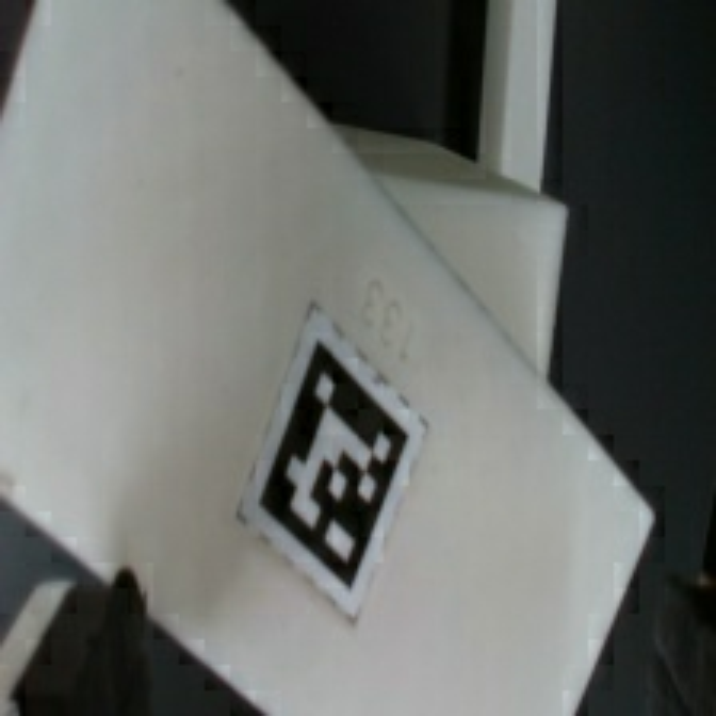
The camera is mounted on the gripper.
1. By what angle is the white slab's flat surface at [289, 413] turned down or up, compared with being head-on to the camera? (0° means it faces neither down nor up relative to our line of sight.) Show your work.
Normal (right, down, forward): x=0.16, y=0.23, z=-0.96
Result: Down by 17°.
